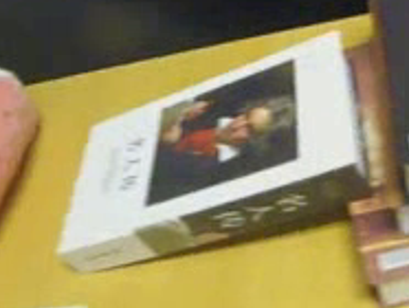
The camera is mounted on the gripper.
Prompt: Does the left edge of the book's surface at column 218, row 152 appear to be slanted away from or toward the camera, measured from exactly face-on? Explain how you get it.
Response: Normal (right, down, forward): x=-0.52, y=-0.61, z=-0.60
Result: away

